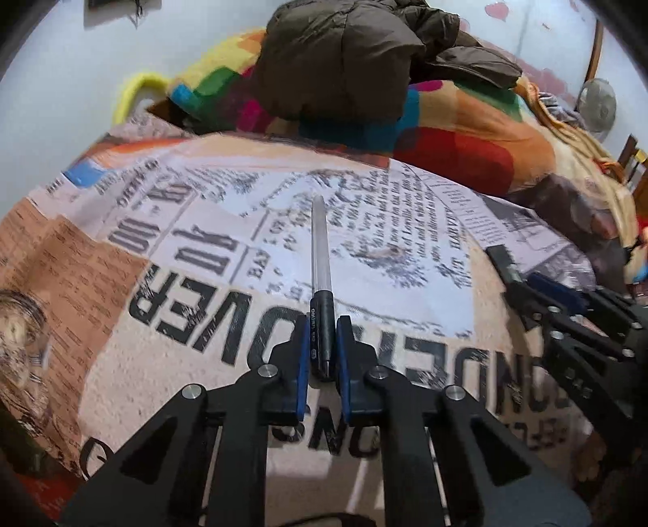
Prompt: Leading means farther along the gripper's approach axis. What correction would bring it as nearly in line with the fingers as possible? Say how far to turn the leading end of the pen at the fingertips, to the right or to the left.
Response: turn it 2° right

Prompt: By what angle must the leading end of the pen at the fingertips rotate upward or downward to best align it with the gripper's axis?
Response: turn it 33° down

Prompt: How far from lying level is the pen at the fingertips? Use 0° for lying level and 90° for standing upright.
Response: 6°

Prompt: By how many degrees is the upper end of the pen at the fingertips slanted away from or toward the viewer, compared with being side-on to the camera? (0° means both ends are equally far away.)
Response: 42° away

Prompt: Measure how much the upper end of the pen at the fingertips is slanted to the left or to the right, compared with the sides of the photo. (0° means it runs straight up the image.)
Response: 2° left

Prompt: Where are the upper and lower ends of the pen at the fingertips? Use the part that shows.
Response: column 318, row 194 and column 323, row 381

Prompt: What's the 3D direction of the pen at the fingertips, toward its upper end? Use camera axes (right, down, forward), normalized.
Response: x=-0.03, y=-0.75, z=0.66

